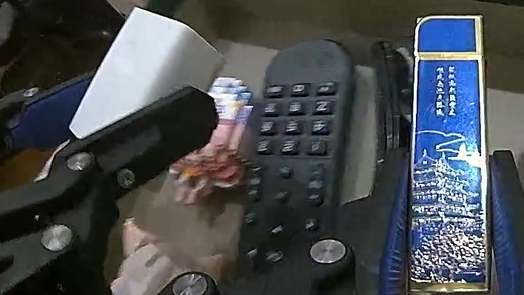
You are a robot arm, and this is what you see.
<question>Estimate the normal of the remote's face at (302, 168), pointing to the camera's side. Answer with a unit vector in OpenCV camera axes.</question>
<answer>[-0.53, -0.35, -0.77]</answer>
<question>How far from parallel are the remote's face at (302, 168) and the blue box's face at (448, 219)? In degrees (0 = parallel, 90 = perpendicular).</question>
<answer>11 deg</answer>
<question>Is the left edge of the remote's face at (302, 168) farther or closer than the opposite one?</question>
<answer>farther</answer>
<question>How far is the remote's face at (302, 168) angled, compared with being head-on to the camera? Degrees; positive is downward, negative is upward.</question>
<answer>-20</answer>
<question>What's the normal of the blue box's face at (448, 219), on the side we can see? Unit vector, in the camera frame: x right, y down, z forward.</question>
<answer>[-0.40, -0.27, -0.88]</answer>
